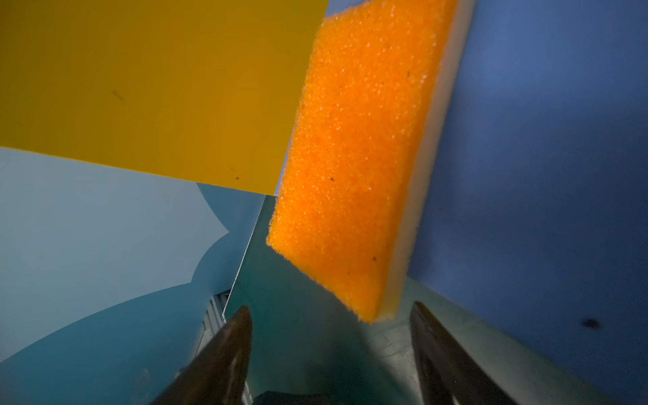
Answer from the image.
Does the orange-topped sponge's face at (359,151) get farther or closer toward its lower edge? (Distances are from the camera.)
closer
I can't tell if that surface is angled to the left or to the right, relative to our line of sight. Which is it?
to the left
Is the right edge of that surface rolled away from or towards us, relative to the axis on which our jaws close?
towards us
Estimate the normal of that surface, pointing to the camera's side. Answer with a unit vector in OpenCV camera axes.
[-0.68, -0.09, -0.73]
